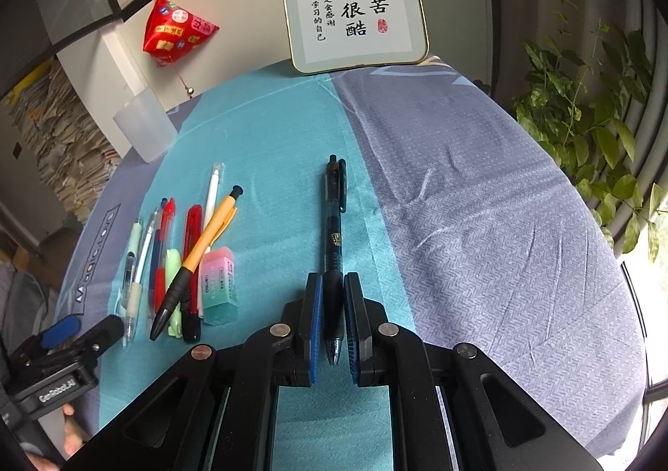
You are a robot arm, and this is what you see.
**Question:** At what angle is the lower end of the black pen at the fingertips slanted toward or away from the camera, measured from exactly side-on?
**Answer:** 35 degrees toward

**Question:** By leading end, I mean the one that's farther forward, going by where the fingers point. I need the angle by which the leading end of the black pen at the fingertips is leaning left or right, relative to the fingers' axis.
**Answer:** 1 degree right

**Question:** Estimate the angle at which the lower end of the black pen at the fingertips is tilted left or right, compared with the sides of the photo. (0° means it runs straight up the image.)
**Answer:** 1 degree left

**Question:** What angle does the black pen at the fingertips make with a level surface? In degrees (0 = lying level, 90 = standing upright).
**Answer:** 1 degree

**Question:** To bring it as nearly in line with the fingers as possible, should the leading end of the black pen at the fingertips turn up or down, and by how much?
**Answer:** turn it 36 degrees down

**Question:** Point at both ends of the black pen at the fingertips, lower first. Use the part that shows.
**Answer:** (332, 364) and (335, 154)

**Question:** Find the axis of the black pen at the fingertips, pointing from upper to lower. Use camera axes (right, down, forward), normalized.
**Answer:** [-0.01, 0.82, -0.57]

